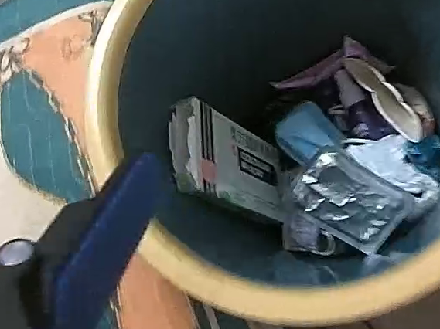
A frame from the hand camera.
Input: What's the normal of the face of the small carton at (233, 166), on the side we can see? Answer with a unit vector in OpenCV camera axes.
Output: (0.82, -0.23, -0.53)
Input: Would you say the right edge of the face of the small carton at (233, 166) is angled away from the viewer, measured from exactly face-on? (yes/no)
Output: Yes
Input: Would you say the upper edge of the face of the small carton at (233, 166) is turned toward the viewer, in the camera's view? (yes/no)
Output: No
